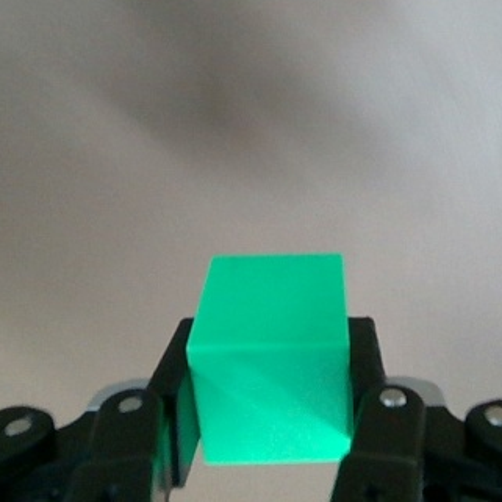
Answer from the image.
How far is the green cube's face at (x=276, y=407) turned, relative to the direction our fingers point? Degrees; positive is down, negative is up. 8
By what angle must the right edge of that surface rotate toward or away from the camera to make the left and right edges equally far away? Turn it 5° away from the camera
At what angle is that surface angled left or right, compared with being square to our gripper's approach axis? 2° left
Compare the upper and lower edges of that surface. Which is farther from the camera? The lower edge
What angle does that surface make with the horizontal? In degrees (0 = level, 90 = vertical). 5°
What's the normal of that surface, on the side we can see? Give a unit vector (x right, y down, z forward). [-0.12, 0.44, -0.89]
